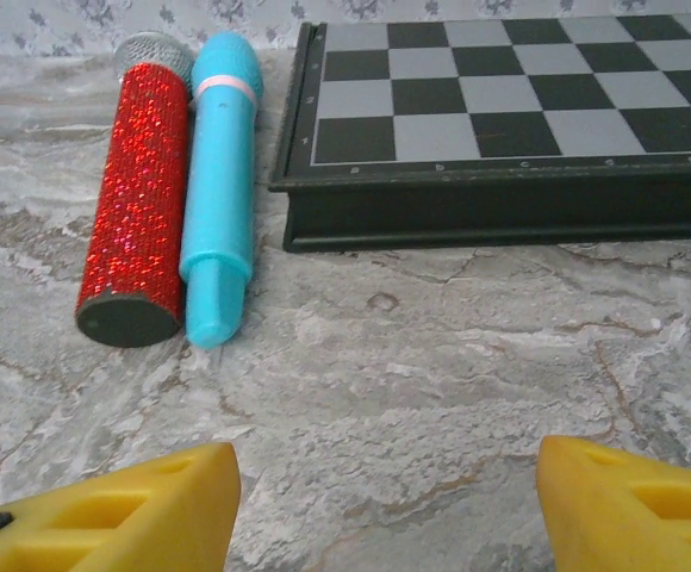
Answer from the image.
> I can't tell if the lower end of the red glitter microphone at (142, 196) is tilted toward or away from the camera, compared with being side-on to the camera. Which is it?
Toward the camera.
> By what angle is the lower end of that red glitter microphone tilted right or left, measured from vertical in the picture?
Left by 6°.
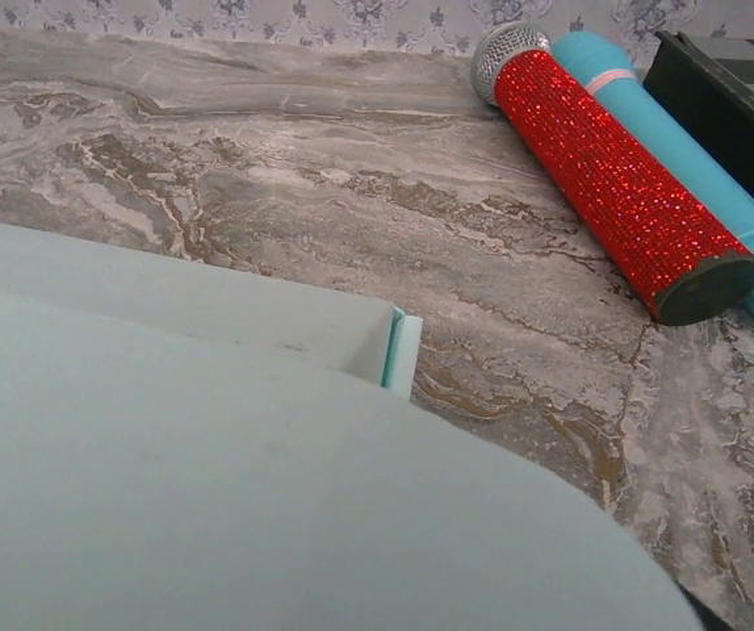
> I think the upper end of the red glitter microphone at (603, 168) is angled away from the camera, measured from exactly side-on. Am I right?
Yes.
